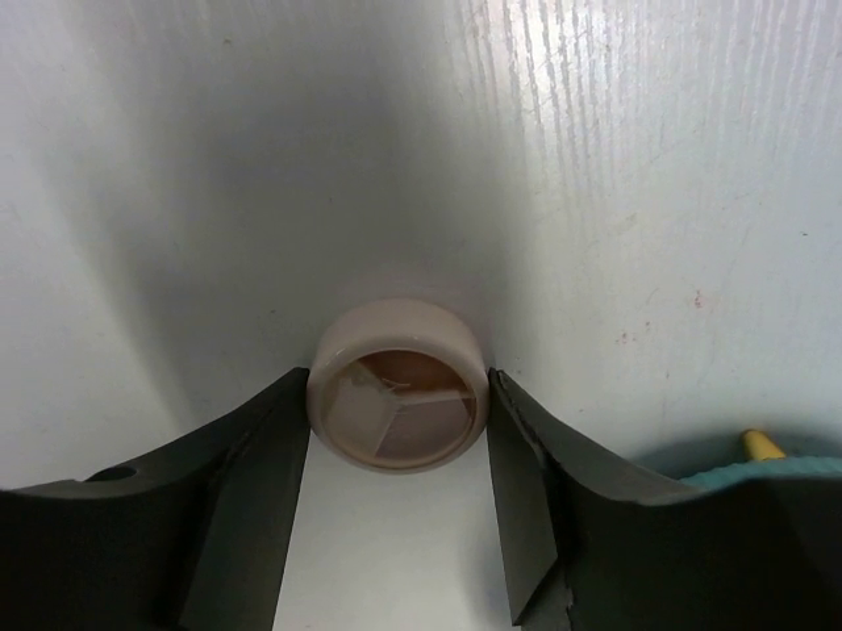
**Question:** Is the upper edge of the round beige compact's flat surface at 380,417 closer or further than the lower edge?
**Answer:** Closer

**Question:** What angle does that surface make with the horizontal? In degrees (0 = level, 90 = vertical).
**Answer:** 14 degrees

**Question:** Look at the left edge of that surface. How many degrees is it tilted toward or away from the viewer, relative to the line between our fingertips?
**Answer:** 3 degrees toward

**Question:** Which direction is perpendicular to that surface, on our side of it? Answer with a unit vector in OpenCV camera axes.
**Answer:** [0.04, 0.28, -0.96]

